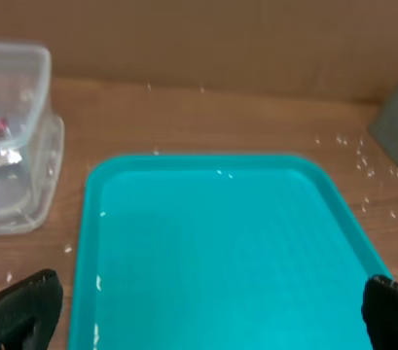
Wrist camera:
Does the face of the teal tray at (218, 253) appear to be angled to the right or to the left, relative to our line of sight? right
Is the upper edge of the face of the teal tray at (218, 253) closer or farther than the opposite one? farther
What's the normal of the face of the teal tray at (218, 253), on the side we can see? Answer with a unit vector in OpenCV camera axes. x=0.14, y=-0.72, z=-0.68
